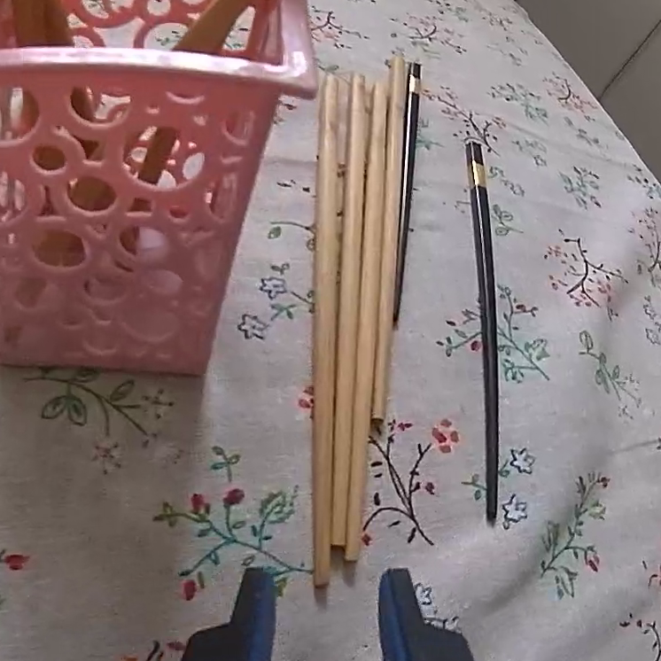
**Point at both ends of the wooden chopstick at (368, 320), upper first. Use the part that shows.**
(380, 80) and (351, 562)

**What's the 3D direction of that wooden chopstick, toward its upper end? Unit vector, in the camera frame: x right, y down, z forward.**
(0.08, -0.81, 0.58)

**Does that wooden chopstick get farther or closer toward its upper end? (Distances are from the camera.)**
farther

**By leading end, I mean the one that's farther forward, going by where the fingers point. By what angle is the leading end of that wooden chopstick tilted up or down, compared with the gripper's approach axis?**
up by 52°

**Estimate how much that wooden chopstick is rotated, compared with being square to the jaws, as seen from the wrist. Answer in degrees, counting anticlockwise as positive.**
-7

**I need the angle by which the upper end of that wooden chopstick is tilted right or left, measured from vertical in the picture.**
right by 3°

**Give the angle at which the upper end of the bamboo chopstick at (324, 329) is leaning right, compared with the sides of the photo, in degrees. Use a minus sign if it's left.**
1

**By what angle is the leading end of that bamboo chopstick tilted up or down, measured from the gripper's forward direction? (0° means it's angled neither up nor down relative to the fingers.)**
up by 52°

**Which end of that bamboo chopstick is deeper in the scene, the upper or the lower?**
upper

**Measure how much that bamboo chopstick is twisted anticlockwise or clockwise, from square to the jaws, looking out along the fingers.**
clockwise by 1°

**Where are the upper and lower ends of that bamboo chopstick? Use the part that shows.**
(329, 75) and (320, 587)

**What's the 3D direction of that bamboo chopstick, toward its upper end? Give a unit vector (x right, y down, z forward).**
(0.01, -0.82, 0.57)

